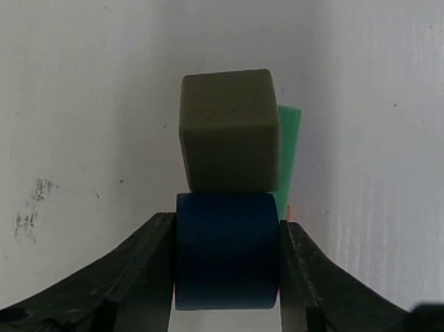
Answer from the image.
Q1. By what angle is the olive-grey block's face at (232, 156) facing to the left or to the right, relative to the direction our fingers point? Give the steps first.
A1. Normal (right, down, forward): (0.00, 0.64, -0.77)
Fingers: (0.04, -0.76, 0.65)
Result: Right by 3 degrees.

